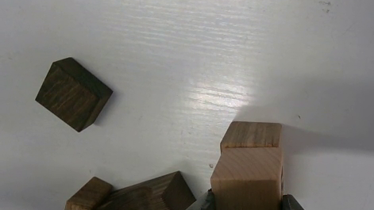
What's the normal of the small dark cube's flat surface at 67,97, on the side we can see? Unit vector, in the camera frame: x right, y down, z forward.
x=-0.31, y=0.32, z=-0.89
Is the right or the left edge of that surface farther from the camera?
The left edge.
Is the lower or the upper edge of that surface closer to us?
The upper edge.
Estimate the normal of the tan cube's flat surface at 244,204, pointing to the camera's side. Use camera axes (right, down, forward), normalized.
x=-0.33, y=0.33, z=-0.89
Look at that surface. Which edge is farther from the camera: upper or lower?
The lower edge.
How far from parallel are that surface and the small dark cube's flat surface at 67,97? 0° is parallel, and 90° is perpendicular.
1 deg.
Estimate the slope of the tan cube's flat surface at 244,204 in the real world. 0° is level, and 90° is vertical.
0 deg.
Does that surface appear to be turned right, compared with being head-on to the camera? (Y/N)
N
